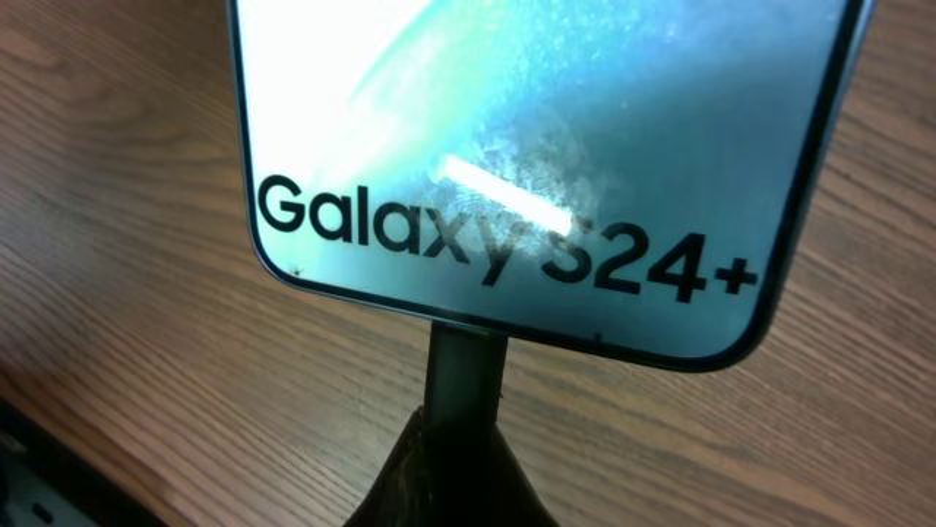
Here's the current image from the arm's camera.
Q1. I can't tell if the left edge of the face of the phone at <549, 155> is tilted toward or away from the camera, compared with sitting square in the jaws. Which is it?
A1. Away

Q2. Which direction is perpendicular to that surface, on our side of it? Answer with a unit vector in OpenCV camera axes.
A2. x=-0.26, y=0.29, z=-0.92

